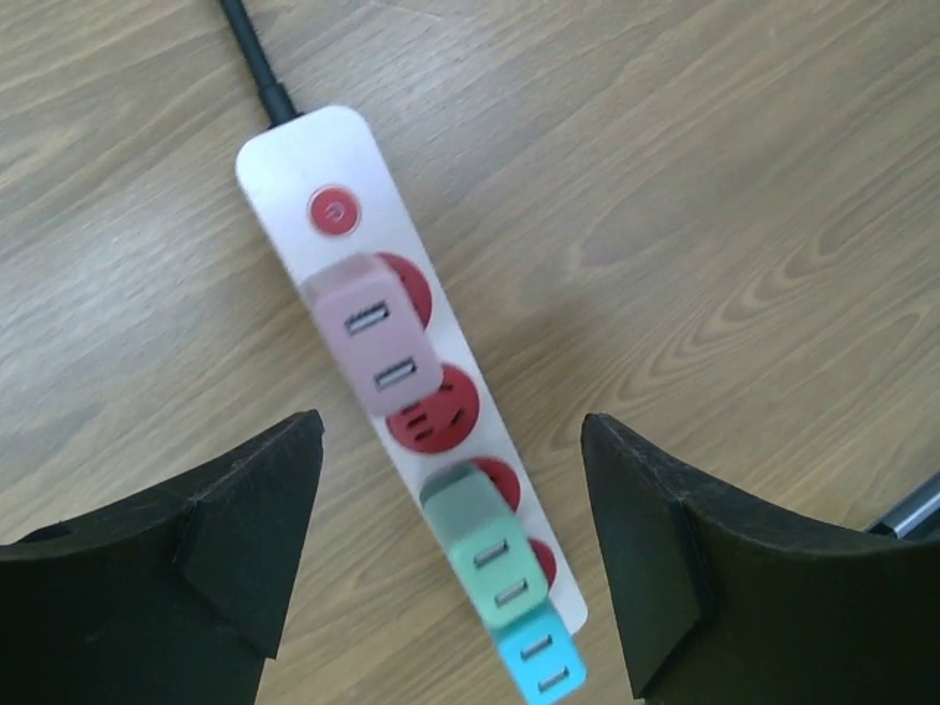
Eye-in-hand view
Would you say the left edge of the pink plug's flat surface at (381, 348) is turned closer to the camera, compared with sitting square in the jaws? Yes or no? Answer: yes
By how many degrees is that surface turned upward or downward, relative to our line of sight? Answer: 13 deg down
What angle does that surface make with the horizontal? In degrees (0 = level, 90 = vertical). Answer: 1 deg
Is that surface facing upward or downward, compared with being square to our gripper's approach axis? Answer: up
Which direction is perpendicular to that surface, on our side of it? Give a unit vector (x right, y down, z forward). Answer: (0.29, 0.22, -0.93)
